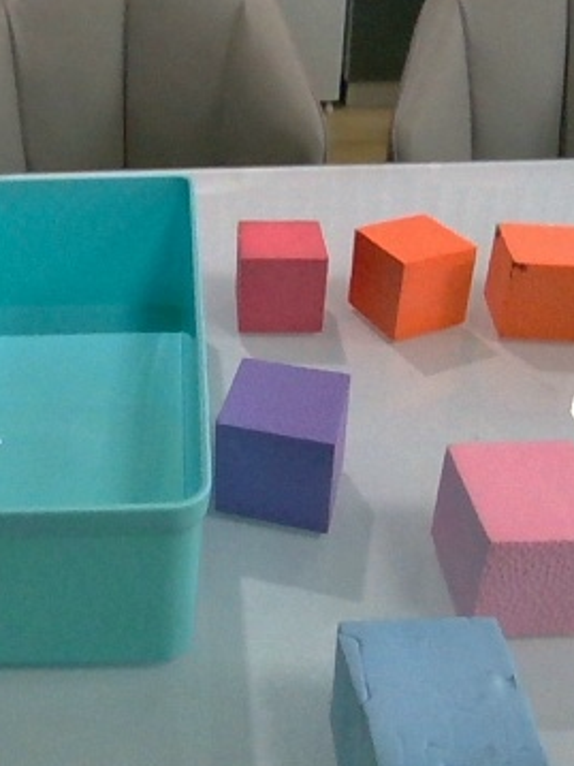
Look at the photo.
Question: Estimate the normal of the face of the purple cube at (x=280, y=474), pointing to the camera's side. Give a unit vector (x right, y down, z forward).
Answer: [-0.20, 0.59, -0.78]

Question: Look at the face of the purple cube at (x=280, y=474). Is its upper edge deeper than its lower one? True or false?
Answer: false

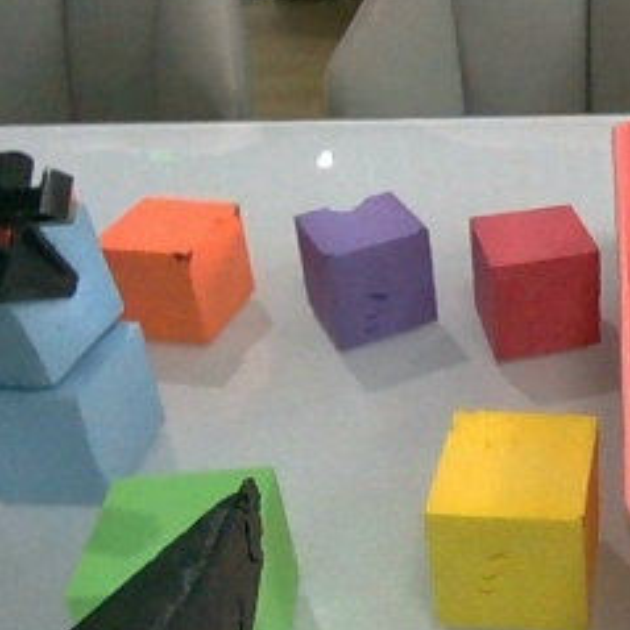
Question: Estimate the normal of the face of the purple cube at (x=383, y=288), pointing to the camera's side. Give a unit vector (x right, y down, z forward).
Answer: [0.30, 0.51, -0.81]

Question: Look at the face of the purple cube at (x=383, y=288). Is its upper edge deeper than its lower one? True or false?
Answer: false

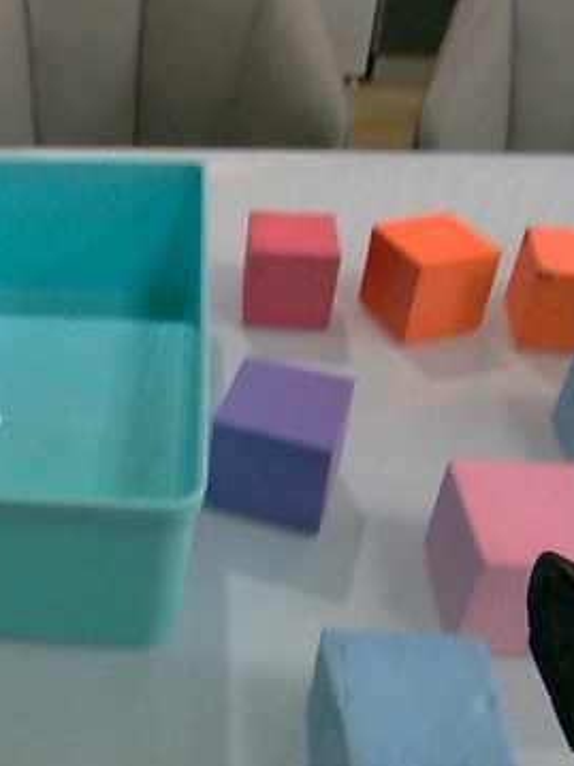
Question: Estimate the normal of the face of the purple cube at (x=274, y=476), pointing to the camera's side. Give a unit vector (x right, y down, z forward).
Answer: [-0.23, 0.58, -0.78]

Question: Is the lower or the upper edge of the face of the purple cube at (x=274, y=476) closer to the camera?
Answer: upper

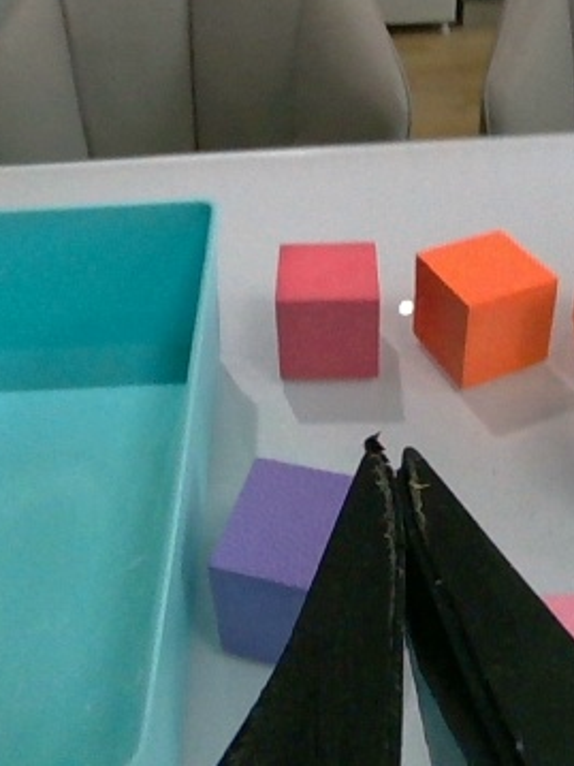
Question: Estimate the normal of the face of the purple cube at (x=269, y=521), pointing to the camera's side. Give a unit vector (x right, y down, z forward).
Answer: [-0.06, -0.76, -0.64]

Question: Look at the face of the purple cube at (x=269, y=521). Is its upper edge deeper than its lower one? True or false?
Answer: true

